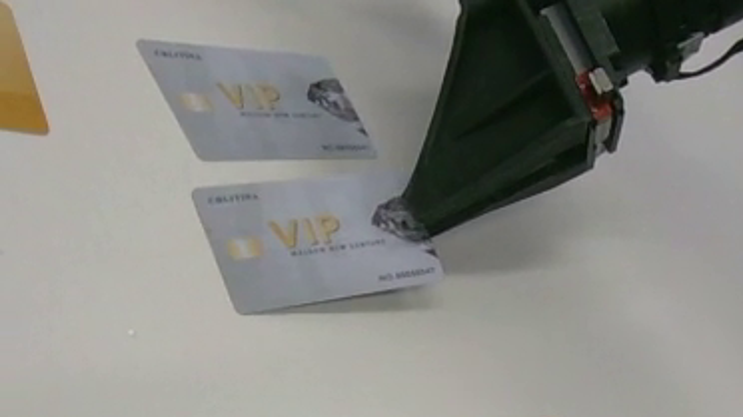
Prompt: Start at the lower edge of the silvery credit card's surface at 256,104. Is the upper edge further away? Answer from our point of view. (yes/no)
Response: Yes

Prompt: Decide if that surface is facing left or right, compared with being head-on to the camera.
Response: Right

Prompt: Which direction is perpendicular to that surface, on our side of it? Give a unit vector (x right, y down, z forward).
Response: x=0.44, y=-0.57, z=-0.69

